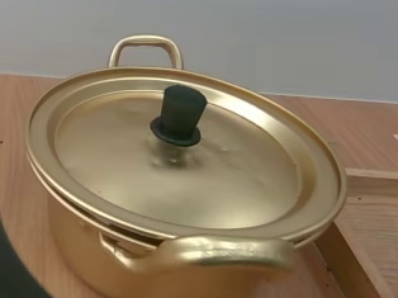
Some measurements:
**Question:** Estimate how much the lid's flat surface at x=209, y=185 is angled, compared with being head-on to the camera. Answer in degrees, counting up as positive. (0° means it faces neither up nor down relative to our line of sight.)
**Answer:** 54

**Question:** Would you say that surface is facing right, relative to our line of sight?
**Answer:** Yes.

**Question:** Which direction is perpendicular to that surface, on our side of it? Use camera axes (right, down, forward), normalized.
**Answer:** (0.21, -0.83, -0.52)

